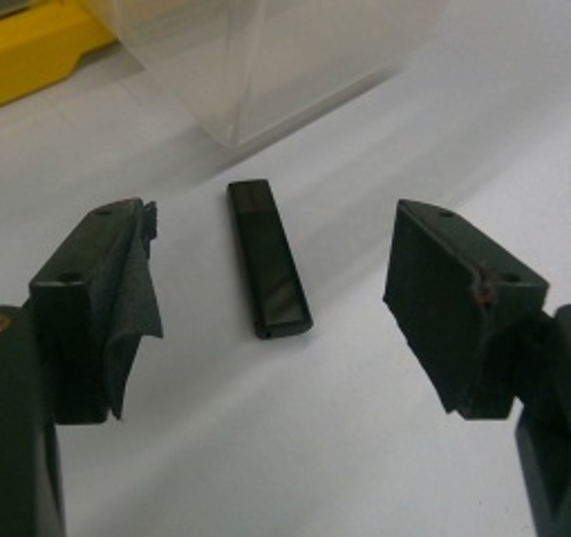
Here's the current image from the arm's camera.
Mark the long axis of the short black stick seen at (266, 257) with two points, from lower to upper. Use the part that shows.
(287, 336) and (246, 179)
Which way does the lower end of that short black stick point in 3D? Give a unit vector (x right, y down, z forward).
(0.24, 0.84, -0.48)
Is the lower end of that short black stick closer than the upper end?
yes
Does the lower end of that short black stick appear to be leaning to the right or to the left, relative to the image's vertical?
right
